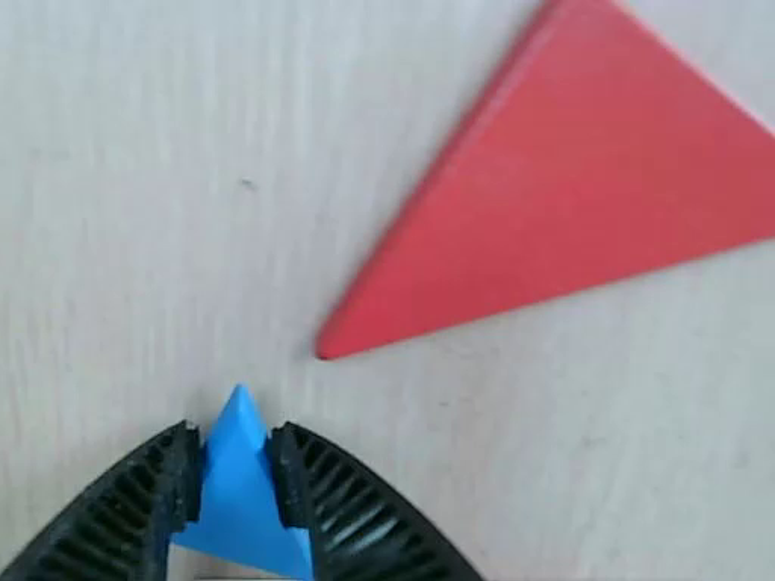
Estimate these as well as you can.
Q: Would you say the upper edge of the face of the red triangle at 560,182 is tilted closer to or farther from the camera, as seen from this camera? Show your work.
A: Normal (right, down, forward): [0.22, 0.31, -0.93]
Result: Closer to the camera.
